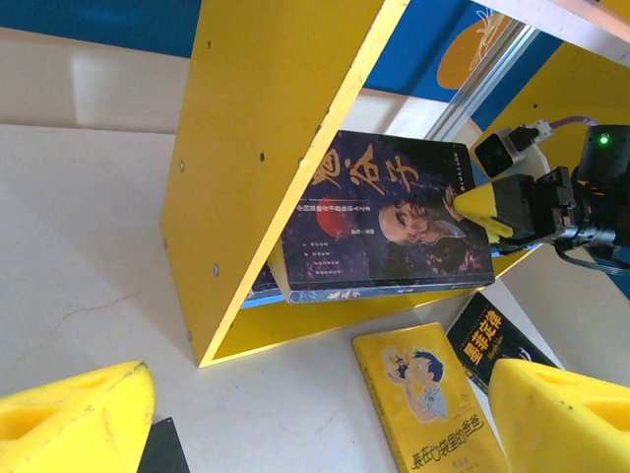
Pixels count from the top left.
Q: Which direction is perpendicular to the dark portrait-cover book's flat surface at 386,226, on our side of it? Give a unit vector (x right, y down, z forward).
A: x=0.34, y=-0.31, z=-0.89
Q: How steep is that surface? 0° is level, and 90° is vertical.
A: 19 deg
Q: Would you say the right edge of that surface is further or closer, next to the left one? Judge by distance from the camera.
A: Further
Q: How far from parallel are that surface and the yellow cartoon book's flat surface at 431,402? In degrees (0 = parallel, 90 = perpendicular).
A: 19 deg
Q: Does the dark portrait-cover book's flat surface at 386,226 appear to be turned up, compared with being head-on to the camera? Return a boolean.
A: True
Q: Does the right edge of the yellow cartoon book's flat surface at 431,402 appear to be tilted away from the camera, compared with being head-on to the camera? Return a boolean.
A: True
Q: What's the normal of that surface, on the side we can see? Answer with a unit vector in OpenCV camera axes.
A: x=0.35, y=-0.59, z=-0.73
